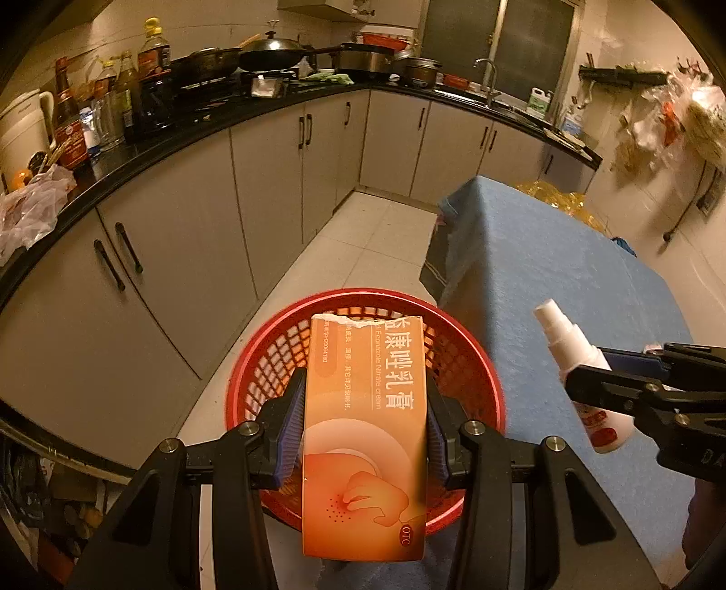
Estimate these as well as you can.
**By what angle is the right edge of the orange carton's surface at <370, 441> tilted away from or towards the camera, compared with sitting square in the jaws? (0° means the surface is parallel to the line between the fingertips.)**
7° towards

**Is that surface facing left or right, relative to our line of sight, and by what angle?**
4° left

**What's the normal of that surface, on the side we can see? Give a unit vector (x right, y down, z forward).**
(-0.10, -0.47, -0.88)

